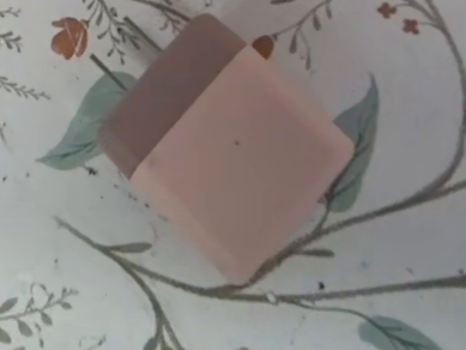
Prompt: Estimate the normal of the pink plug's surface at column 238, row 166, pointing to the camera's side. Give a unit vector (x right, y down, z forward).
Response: [0.02, -0.08, -1.00]

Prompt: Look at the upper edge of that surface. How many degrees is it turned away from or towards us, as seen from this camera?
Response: 5° away

